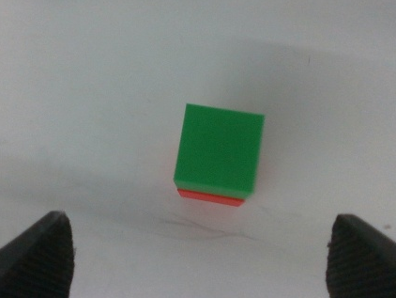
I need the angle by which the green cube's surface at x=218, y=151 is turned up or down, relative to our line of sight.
8 degrees up.
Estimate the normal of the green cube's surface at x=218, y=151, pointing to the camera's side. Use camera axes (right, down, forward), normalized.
(-0.02, -0.14, -0.99)
